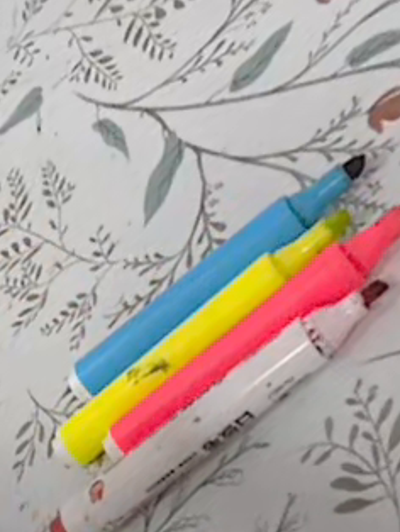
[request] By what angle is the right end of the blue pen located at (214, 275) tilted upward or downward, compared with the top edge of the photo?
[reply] 38° up.
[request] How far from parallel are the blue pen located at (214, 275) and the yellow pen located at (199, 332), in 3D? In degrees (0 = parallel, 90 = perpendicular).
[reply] 2°.
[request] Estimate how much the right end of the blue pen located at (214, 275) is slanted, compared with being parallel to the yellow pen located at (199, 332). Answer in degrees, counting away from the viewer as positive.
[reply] 0
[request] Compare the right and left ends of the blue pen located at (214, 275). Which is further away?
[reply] Left.
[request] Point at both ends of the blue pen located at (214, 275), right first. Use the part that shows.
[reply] (366, 157) and (71, 386)
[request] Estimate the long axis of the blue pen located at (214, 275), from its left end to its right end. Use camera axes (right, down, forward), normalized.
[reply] [0.79, -0.57, -0.21]
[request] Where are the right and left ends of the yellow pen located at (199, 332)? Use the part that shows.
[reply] (347, 211) and (59, 446)
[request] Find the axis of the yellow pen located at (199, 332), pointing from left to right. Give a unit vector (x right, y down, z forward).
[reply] [0.77, -0.60, -0.21]
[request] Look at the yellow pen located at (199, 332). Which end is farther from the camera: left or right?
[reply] Left.
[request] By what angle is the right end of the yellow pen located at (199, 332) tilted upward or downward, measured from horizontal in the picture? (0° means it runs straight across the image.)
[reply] 39° up.
